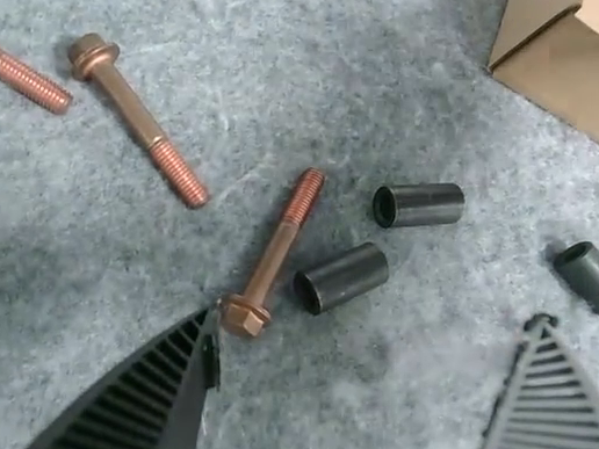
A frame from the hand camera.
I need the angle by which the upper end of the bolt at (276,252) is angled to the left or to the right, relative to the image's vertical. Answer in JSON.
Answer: {"direction": "right", "degrees": 27}
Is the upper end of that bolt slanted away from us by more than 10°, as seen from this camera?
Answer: yes
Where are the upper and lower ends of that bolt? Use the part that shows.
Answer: (317,170) and (235,334)
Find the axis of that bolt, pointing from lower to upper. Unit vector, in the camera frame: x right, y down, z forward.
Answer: (0.38, -0.78, 0.51)
